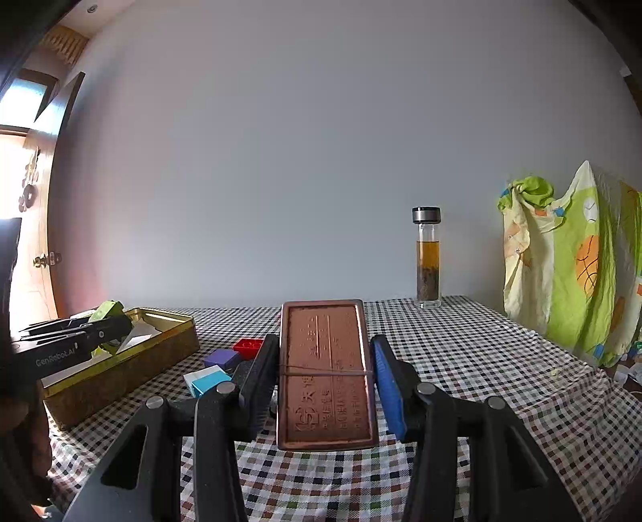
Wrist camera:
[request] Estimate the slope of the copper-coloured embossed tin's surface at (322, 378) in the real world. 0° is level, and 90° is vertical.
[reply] 40°
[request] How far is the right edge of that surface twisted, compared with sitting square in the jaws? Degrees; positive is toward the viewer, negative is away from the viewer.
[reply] 1
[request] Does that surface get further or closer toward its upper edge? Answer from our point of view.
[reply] further
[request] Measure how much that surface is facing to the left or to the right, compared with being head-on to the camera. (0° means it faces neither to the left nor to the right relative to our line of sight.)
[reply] 1° left
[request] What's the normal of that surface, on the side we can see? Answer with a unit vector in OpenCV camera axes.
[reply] (-0.02, -0.70, -0.71)
